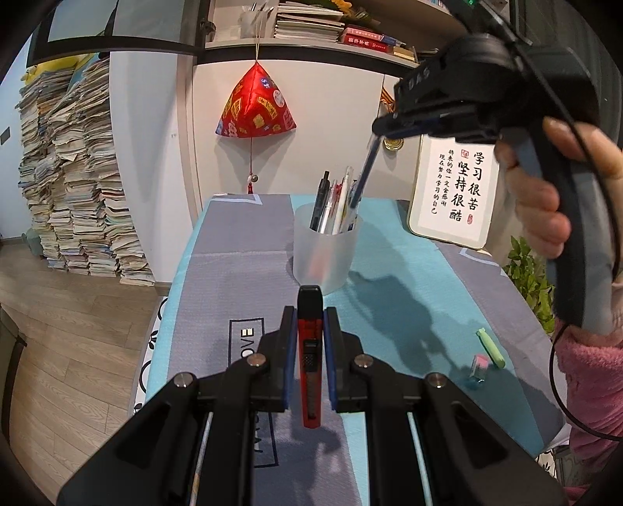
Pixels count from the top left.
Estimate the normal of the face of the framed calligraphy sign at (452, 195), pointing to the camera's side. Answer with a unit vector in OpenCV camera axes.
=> (-0.12, 0.23, -0.97)
